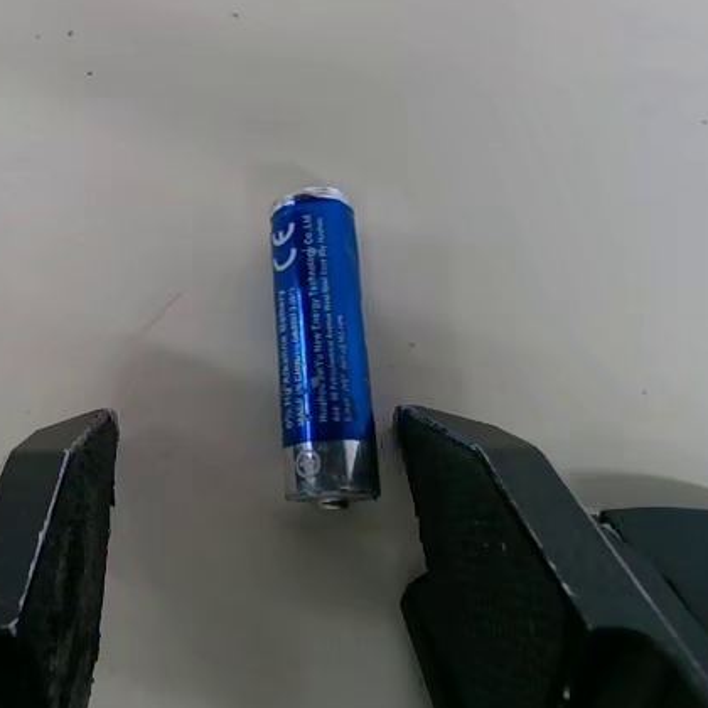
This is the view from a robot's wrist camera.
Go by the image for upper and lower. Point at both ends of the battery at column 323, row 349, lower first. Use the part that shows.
column 332, row 508 and column 313, row 187
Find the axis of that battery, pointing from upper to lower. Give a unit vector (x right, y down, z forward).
(0.07, 0.95, -0.30)
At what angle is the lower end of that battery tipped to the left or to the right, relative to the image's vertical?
to the right by 3°
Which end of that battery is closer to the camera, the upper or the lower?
the lower end
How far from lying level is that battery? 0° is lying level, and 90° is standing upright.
1°
